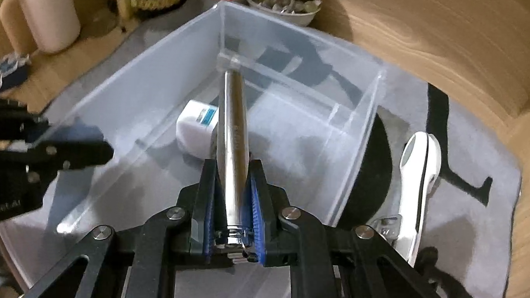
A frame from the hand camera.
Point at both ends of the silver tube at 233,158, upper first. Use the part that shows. 231,69 and 235,245
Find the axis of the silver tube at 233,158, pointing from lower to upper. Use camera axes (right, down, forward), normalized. x=-0.10, y=-0.84, z=0.53
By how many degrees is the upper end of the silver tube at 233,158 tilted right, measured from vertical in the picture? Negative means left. -1
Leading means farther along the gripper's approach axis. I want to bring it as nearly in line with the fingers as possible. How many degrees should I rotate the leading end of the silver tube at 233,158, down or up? Turn it 33 deg down.
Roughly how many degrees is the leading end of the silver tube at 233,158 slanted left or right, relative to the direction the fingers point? 1 deg left.
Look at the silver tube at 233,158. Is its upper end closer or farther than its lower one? Farther.
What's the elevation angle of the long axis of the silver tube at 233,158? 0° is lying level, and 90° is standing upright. 3 deg.
